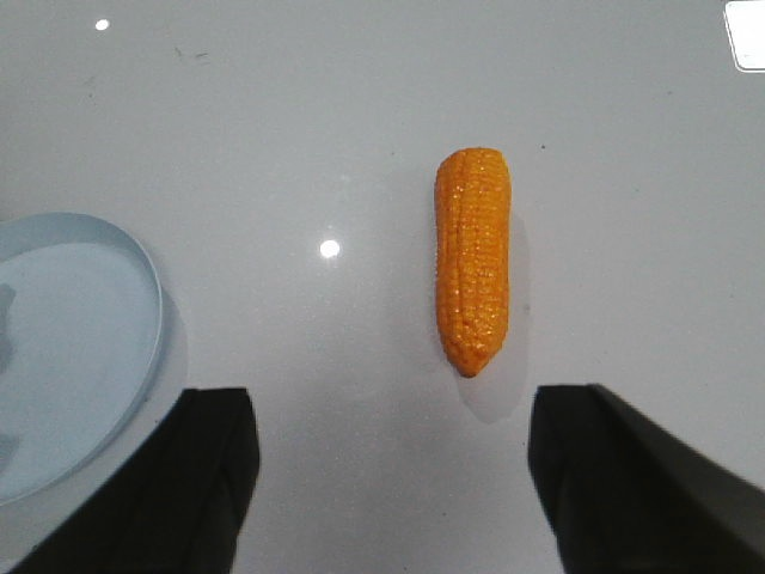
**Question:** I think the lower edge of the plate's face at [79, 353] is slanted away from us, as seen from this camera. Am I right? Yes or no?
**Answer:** No

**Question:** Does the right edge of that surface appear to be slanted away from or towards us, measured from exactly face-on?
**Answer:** Towards

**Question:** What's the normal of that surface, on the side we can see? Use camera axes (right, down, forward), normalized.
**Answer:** x=-0.11, y=-0.45, z=-0.89

